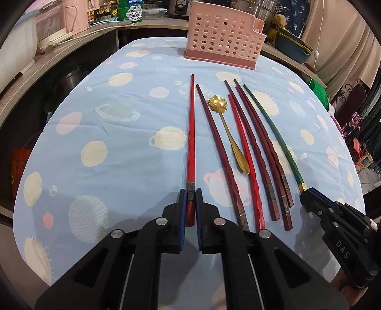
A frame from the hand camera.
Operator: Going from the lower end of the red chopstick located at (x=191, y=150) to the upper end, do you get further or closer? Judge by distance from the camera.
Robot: further
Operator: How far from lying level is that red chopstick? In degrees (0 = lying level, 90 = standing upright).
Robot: 1°
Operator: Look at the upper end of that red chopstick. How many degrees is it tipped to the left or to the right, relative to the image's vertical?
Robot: to the right by 1°
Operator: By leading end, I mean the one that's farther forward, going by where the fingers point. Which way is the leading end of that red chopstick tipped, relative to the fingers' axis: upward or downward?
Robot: upward
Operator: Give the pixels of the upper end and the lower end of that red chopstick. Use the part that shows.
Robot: (x=192, y=74) and (x=190, y=226)
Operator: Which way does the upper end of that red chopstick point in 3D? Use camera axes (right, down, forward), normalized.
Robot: [0.02, -0.85, 0.53]
